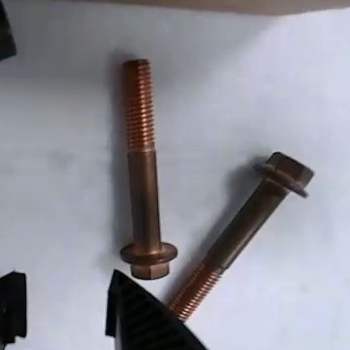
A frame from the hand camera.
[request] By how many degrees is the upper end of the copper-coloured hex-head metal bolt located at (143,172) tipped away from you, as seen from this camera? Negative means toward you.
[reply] -6
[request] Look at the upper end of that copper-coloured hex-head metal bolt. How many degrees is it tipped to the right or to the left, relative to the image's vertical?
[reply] Left by 4 degrees
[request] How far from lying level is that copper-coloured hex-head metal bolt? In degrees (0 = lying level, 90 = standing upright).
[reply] 6 degrees
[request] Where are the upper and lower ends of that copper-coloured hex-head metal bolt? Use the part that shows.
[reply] (134,60) and (151,279)
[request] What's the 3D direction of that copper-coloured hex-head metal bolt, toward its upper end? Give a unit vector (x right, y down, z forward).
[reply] (-0.07, -0.99, -0.11)
